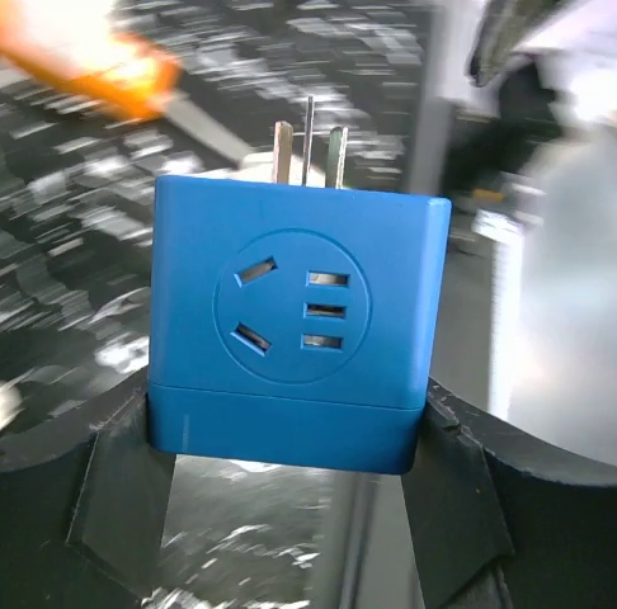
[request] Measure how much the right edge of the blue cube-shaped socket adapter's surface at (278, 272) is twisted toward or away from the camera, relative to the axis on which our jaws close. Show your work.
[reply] Normal (right, down, forward): [-0.01, 0.16, -0.99]
Line between the fingertips: [1.00, 0.01, 0.03]
Result: toward the camera by 2 degrees
